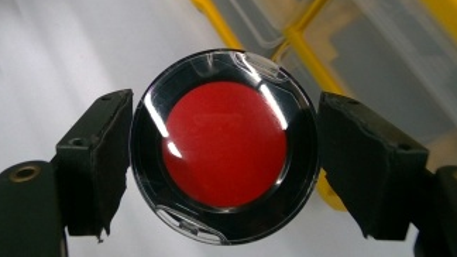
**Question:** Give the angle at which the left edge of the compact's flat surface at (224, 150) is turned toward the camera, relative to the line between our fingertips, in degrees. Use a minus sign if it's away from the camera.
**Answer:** 1

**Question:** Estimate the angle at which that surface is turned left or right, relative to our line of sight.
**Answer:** 7 degrees right

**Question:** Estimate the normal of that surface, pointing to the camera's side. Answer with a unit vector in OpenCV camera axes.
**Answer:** x=0.13, y=0.06, z=-0.99

